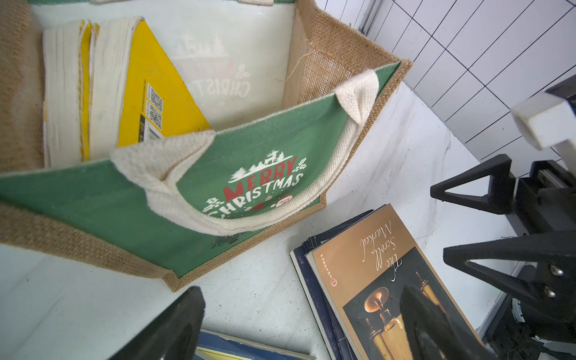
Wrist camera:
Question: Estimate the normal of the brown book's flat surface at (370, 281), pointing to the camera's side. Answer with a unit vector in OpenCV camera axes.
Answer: [0.23, -0.44, -0.87]

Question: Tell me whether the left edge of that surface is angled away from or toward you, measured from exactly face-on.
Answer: Toward.

